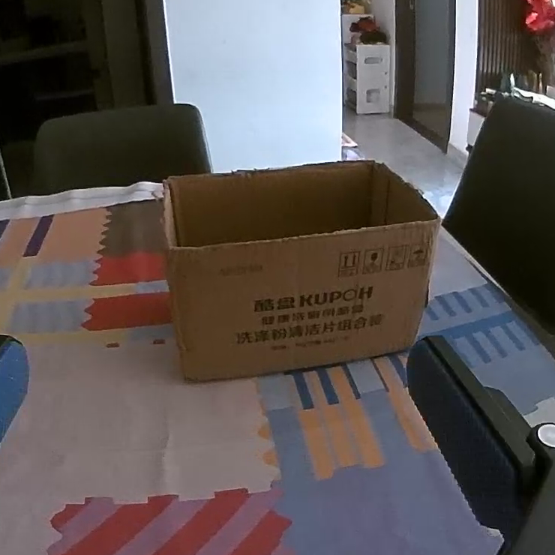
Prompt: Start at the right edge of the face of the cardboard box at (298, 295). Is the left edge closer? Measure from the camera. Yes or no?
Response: yes

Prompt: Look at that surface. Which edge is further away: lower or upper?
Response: lower

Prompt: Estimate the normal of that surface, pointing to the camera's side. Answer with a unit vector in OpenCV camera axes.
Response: x=0.18, y=0.57, z=-0.80

